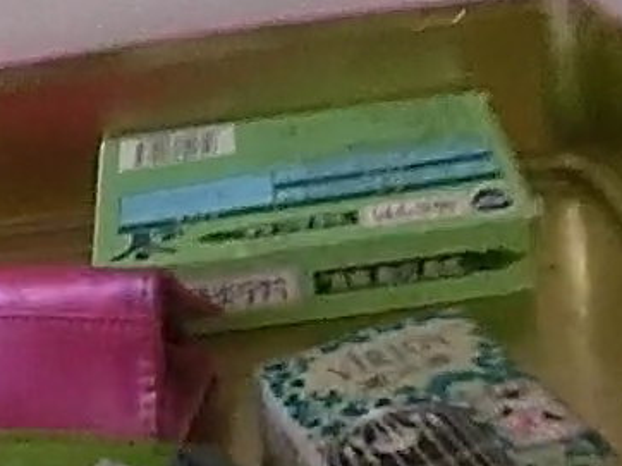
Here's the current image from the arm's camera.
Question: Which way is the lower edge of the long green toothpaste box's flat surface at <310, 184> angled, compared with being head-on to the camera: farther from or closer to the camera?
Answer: closer

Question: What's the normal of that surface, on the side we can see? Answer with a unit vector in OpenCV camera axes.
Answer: (-0.12, -0.82, -0.56)

